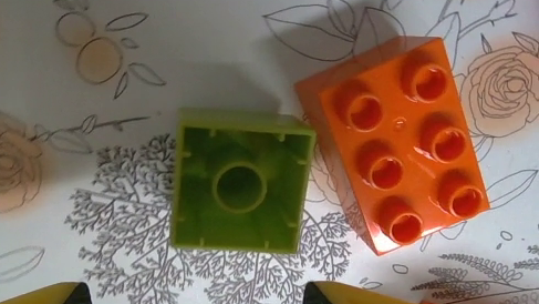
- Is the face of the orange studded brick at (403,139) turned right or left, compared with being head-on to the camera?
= Right
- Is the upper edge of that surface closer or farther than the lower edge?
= Closer
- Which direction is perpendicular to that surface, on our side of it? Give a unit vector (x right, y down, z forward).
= x=0.19, y=0.27, z=-0.94
